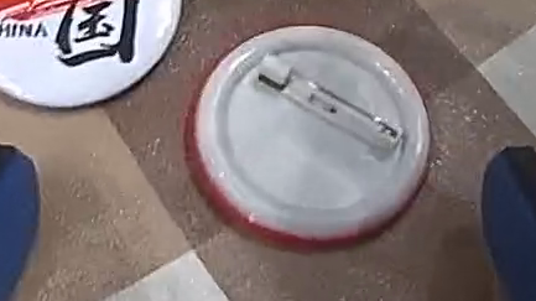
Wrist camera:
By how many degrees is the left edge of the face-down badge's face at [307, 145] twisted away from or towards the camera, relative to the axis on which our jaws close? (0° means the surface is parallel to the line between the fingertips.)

Towards by 4°.

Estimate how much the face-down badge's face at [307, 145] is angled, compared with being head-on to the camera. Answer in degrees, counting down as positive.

-22

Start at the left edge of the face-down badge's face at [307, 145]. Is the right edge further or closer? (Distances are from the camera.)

Further.

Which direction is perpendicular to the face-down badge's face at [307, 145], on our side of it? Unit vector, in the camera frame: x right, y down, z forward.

(0.09, -0.37, -0.92)

